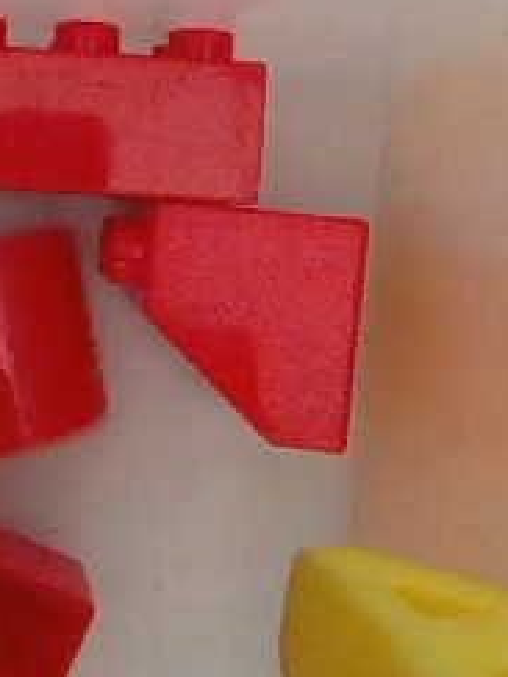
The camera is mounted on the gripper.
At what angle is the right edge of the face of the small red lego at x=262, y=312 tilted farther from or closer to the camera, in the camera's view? 12° farther from the camera
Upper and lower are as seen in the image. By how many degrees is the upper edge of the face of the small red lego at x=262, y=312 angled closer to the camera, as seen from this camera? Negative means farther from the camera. 7
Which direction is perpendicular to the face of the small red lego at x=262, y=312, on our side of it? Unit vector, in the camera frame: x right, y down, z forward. x=0.20, y=0.14, z=-0.97
